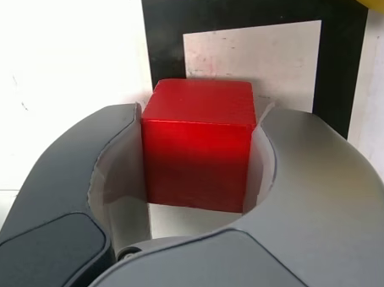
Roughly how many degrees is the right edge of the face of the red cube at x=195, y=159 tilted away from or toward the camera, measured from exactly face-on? 8° toward
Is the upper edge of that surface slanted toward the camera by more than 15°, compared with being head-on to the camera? yep
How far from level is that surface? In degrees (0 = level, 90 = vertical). 6°
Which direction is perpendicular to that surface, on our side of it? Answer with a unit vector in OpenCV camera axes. (-0.13, 0.43, -0.89)
